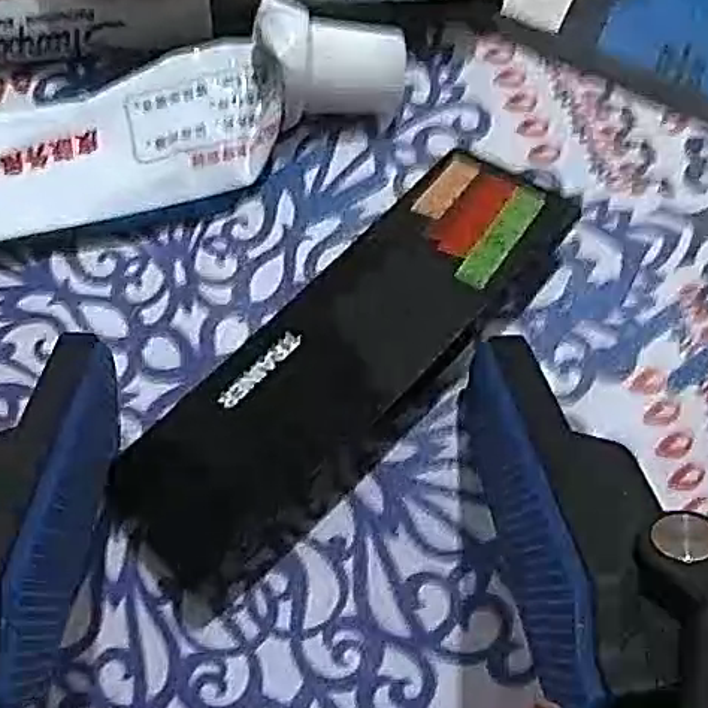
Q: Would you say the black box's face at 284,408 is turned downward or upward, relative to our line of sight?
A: Up
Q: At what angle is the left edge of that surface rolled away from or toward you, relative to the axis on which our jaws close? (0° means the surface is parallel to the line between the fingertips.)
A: 7 deg away
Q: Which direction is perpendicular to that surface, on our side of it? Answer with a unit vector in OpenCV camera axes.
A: (-0.05, -0.31, -0.95)
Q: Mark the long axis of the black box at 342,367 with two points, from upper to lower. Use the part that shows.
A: 533,162 and 142,561
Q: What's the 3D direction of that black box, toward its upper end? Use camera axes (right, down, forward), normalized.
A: (0.68, -0.71, 0.20)
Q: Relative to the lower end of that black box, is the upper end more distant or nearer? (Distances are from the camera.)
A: More distant
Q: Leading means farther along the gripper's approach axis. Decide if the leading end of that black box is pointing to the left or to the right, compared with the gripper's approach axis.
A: Right
